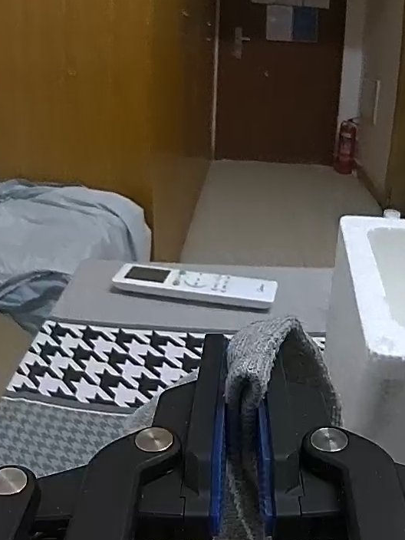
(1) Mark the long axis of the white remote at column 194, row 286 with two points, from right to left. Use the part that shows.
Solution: column 275, row 296 and column 113, row 275
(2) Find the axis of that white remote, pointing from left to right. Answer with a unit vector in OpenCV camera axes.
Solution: (0.97, 0.12, -0.19)
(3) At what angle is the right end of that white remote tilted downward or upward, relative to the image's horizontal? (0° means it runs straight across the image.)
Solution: 7 deg down
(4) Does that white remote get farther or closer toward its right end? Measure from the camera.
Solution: closer
